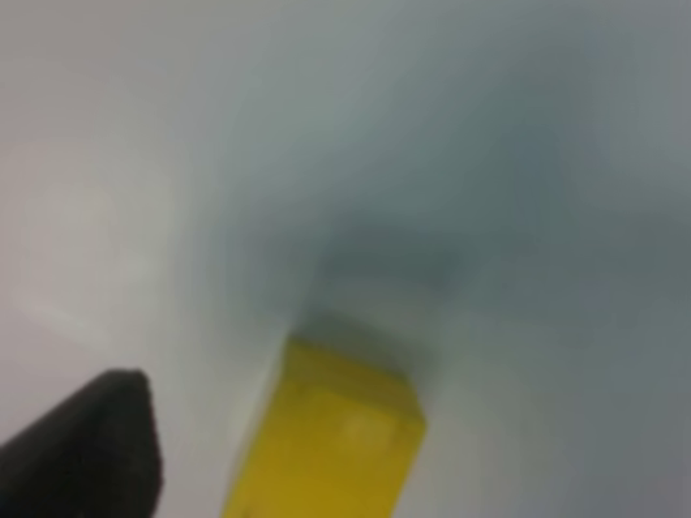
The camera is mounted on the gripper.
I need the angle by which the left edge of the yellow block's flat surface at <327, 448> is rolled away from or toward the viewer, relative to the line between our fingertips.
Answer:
Toward by 8 deg
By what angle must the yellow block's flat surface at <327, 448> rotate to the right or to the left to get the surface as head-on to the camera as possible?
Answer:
Turn it left by 2 deg
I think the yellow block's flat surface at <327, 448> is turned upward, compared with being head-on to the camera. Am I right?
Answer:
Nope
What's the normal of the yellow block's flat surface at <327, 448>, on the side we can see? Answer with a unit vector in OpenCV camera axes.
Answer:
[0.05, 0.14, -0.99]
